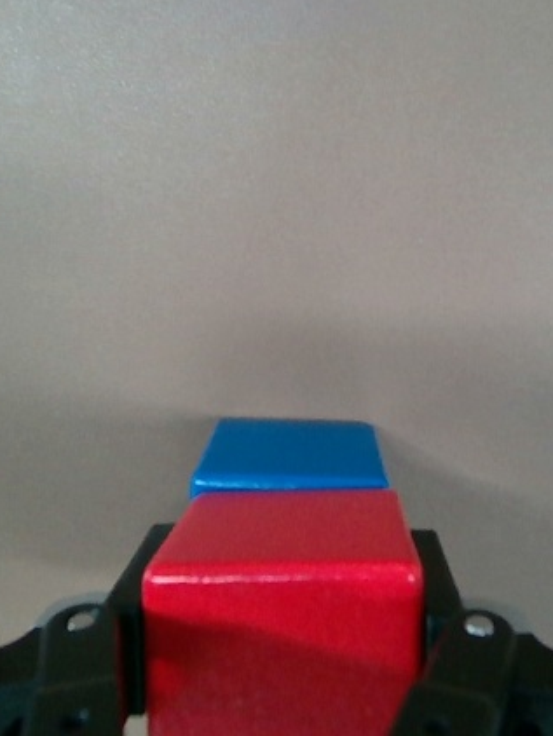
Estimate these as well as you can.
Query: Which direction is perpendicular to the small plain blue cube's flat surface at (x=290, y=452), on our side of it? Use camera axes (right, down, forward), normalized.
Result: [0.02, -0.96, -0.28]
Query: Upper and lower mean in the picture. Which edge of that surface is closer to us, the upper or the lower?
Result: lower
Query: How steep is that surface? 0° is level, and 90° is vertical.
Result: 86°
